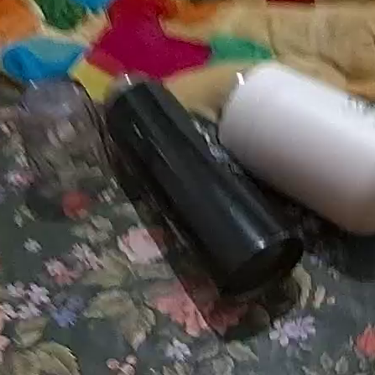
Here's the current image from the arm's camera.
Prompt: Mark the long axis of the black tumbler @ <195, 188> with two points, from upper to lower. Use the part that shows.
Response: <118, 90> and <272, 284>

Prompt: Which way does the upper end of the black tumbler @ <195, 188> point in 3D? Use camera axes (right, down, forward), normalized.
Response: x=-0.47, y=-0.62, z=0.63

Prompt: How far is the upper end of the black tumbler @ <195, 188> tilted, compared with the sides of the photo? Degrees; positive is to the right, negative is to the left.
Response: -38

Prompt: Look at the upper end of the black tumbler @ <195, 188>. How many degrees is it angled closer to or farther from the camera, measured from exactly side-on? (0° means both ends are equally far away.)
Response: farther from the camera by 41°

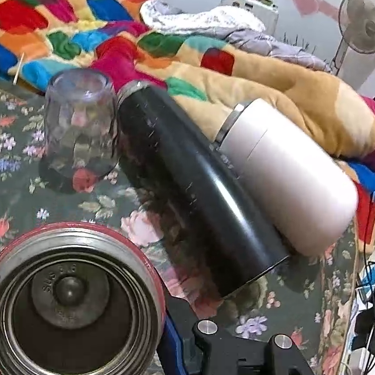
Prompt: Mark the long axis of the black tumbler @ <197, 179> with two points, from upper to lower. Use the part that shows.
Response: <122, 87> and <258, 278>

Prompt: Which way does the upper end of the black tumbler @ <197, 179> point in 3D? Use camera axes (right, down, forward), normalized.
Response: x=-0.52, y=-0.74, z=0.43

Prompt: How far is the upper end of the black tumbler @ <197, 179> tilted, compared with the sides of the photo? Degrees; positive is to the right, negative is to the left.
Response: -35

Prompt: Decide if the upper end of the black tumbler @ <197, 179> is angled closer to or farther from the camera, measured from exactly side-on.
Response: farther from the camera

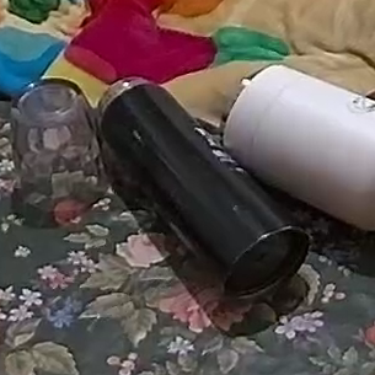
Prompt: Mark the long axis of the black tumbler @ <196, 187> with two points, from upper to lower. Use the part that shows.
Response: <109, 89> and <284, 282>

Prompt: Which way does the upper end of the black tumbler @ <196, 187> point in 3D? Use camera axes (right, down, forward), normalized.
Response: x=-0.49, y=-0.58, z=0.65

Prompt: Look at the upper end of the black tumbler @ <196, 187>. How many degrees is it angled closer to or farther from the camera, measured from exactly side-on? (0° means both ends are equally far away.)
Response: farther from the camera by 42°

